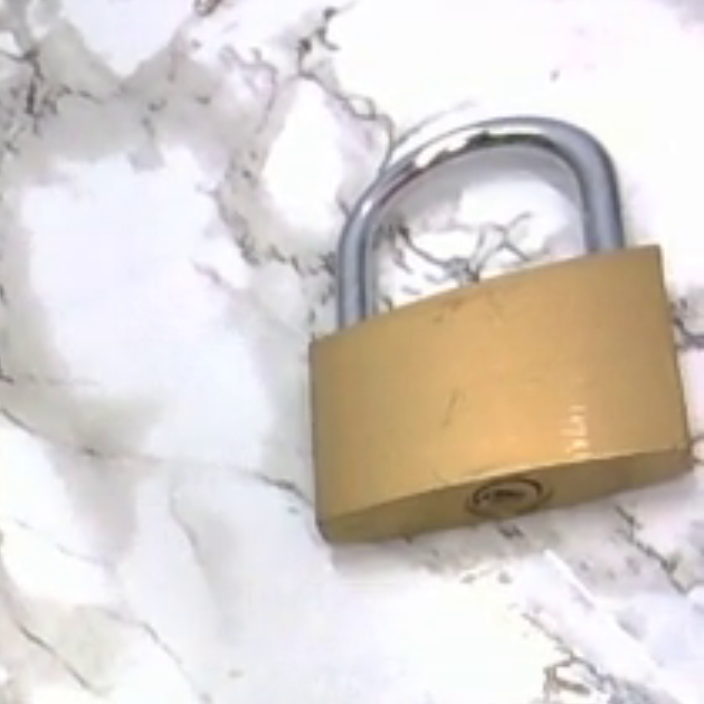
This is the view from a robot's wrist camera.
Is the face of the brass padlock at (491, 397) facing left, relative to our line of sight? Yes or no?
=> yes
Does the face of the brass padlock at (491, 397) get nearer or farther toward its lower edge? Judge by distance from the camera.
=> nearer
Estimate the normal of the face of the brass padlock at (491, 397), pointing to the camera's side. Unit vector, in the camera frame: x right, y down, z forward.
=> (-0.25, -0.53, -0.81)
